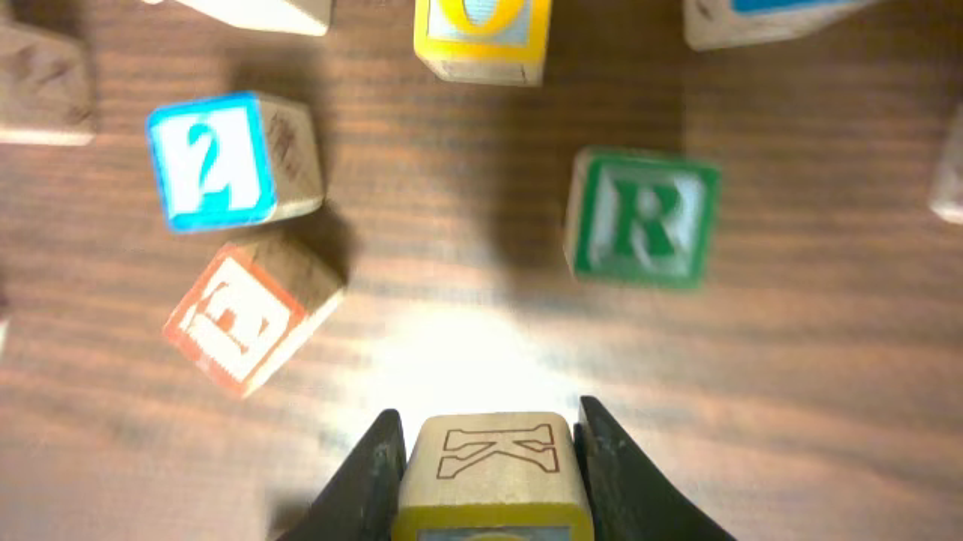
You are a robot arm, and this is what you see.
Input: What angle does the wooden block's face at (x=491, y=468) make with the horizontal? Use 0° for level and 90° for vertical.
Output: 83 deg
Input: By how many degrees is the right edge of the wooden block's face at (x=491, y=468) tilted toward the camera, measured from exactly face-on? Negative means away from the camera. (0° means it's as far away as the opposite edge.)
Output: 3
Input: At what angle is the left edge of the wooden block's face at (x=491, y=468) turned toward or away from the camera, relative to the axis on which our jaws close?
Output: away from the camera by 3 deg
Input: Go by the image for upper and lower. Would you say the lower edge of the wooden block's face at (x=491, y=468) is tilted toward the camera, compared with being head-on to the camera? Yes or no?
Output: yes
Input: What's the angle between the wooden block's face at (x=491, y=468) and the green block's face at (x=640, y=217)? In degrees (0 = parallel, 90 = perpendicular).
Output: 82 deg
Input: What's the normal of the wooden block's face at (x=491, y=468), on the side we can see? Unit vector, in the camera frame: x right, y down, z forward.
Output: [-0.05, -0.95, -0.31]
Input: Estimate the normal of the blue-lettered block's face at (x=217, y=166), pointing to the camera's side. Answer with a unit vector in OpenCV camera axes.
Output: [-0.11, 0.20, -0.97]
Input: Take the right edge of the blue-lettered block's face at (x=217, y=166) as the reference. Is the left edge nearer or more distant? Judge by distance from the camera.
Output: more distant
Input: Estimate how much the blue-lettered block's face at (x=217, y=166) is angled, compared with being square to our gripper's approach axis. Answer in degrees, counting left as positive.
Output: 7
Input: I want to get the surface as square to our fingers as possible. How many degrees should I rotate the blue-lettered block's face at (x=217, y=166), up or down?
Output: turn it down by 13 deg
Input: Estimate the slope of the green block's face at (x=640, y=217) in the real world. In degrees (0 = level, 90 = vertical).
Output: 1 deg
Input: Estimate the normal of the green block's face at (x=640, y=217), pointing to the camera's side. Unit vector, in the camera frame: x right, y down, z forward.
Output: [-0.09, 0.19, -0.98]
